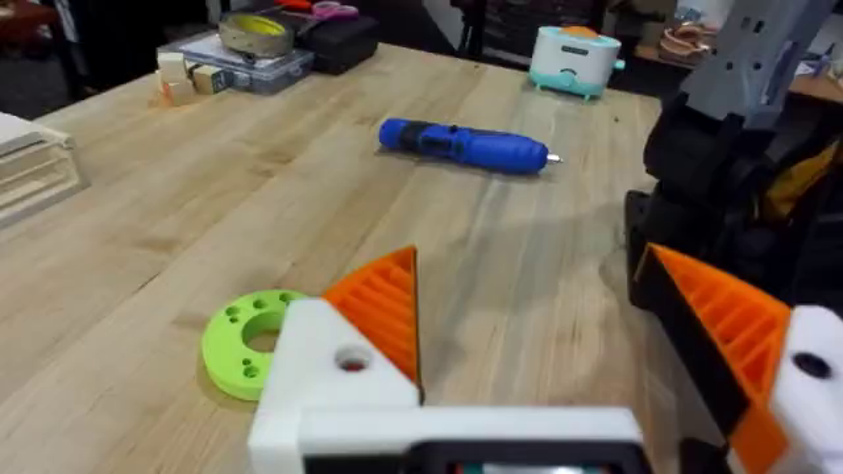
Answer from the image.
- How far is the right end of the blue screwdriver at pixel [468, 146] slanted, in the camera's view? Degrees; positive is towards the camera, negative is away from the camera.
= 5
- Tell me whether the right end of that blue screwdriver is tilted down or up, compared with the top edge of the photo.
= Down
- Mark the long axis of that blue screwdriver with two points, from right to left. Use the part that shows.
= [560, 163] and [380, 130]
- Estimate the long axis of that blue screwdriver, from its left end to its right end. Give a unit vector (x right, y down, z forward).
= x=0.97, y=0.21, z=-0.14
